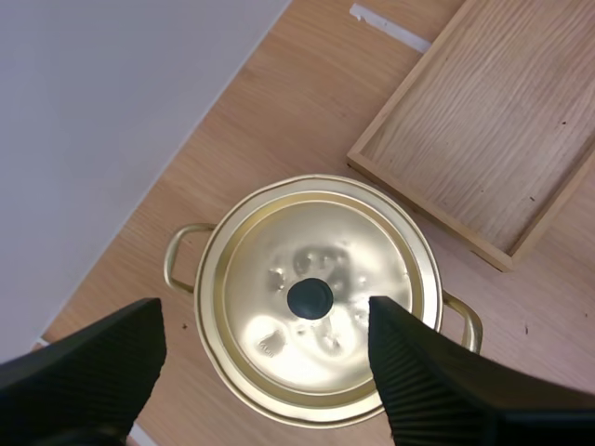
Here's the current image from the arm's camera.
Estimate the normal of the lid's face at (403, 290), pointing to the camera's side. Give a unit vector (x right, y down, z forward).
(-0.20, -0.12, -0.97)
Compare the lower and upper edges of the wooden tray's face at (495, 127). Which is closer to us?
Lower
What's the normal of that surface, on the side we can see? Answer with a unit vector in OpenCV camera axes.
(-0.19, -0.12, -0.97)
